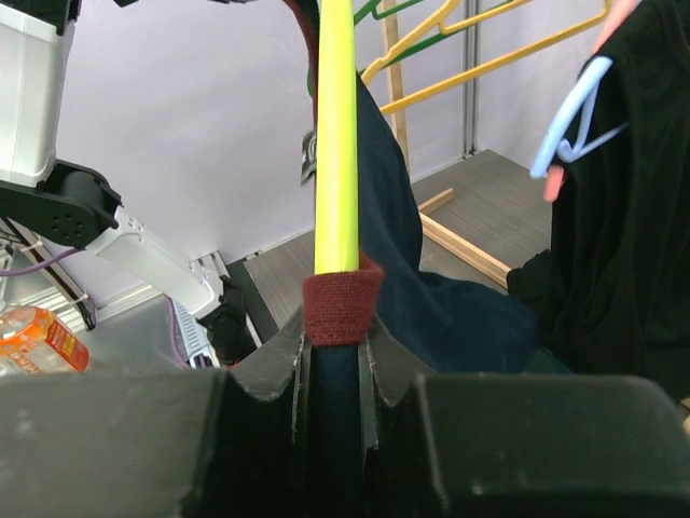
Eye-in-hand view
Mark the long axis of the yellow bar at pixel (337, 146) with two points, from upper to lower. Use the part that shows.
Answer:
(336, 0) and (337, 273)
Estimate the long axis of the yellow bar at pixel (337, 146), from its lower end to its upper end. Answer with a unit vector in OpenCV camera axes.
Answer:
[-0.01, -0.94, 0.34]
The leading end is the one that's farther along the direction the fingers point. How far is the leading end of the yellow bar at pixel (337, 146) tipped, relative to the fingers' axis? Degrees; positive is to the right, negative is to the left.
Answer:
-1
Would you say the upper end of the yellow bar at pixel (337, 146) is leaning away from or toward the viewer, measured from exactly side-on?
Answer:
Away
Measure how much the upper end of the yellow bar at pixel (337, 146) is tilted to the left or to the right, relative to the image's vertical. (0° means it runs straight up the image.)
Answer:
0°
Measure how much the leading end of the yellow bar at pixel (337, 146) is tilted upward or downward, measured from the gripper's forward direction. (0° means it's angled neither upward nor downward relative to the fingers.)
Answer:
Up by 20°
